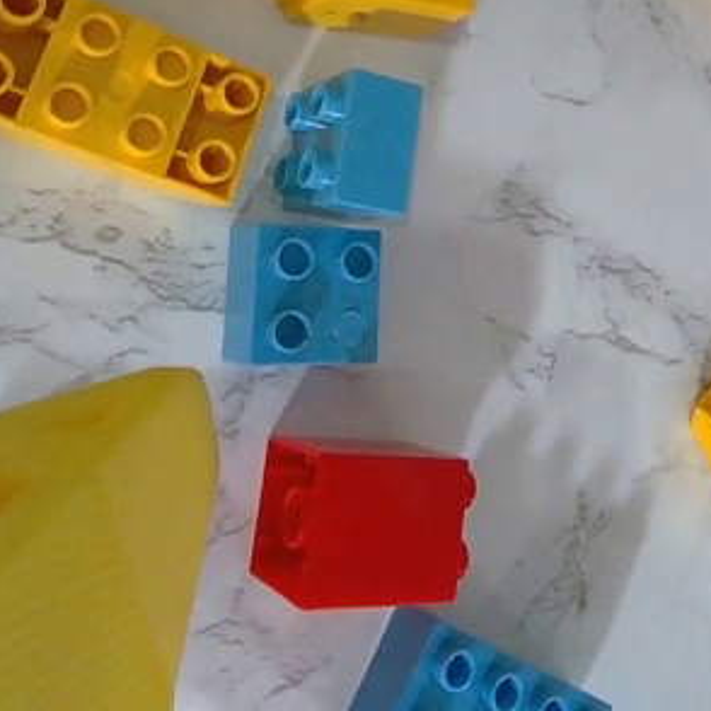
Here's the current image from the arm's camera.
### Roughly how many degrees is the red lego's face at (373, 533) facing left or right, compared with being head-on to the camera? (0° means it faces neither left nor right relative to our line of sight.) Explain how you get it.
Normal (right, down, forward): x=0.41, y=0.07, z=-0.91
Result: 26 degrees right

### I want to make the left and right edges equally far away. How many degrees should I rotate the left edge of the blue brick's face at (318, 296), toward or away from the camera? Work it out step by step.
Normal (right, down, forward): x=0.44, y=0.07, z=-0.90
Result: turn it 24 degrees away from the camera

